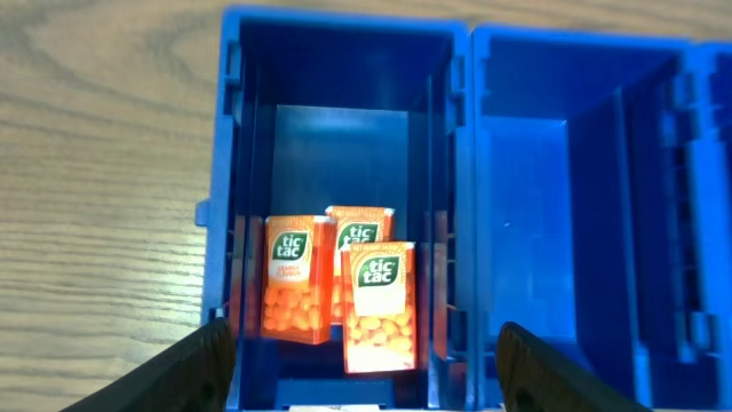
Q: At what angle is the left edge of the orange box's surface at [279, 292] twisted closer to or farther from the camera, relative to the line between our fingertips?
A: farther by 7°
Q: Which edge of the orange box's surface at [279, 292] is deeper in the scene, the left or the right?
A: left
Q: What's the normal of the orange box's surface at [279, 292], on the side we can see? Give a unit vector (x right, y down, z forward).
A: (-0.17, -0.06, -0.98)
